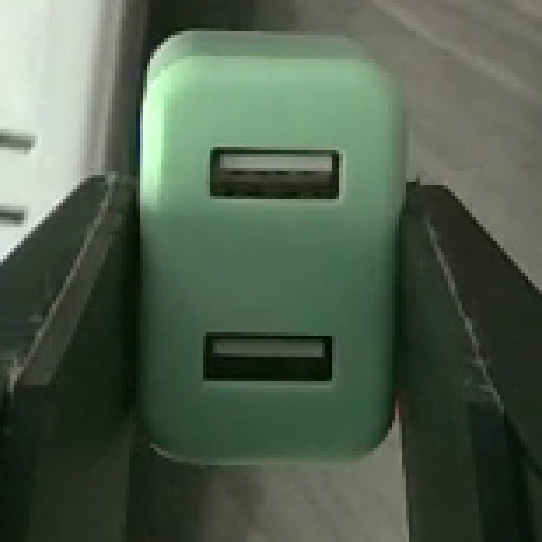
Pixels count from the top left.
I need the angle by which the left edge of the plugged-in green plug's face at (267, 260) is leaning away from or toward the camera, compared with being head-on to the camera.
2 deg toward
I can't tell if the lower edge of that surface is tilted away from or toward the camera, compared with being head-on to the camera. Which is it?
away
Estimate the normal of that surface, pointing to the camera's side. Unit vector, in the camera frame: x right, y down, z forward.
(0.04, 0.24, -0.97)
